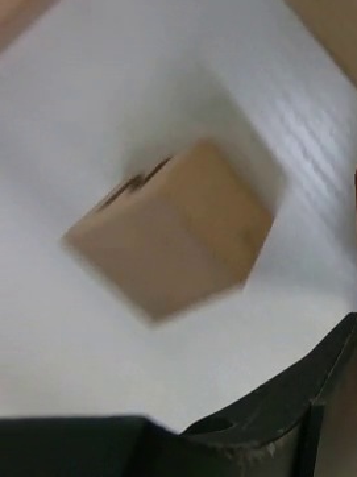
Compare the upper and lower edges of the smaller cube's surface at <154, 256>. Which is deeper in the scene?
The lower edge.
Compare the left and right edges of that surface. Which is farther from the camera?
The left edge.
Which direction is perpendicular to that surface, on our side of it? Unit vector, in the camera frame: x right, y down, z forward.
x=-0.36, y=0.51, z=-0.78
